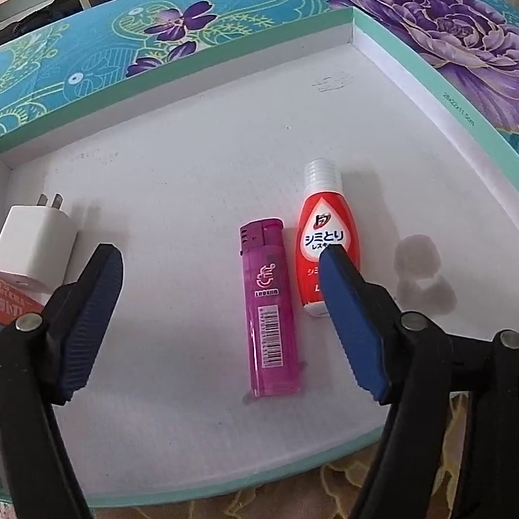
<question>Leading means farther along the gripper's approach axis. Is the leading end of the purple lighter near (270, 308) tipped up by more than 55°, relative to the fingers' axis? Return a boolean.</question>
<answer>false</answer>
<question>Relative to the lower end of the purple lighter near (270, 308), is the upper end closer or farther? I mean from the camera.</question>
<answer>farther</answer>
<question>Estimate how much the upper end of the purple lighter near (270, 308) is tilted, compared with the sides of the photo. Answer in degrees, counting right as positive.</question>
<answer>-6</answer>
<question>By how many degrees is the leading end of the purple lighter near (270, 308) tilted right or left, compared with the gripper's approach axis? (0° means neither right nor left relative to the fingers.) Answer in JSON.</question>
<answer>{"direction": "left", "degrees": 3}</answer>
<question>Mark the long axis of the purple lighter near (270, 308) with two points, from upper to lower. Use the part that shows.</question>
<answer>(259, 219) and (279, 395)</answer>
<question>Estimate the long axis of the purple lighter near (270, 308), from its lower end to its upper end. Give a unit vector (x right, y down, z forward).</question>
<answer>x=-0.11, y=-0.91, z=0.40</answer>
